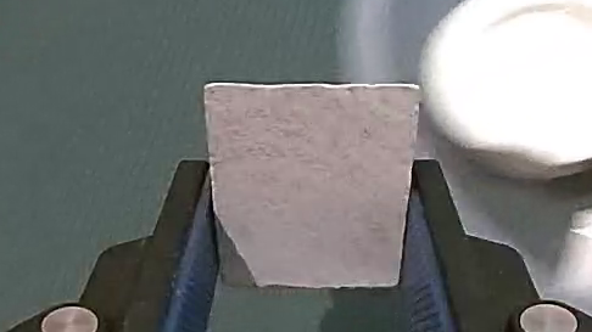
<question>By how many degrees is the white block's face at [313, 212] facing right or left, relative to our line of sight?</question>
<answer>2° right</answer>
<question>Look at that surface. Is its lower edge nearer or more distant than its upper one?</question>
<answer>More distant</answer>
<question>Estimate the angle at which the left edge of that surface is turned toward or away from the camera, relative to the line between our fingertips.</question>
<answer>2° toward</answer>
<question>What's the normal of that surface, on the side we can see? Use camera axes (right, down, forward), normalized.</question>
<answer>(0.01, 0.43, -0.90)</answer>
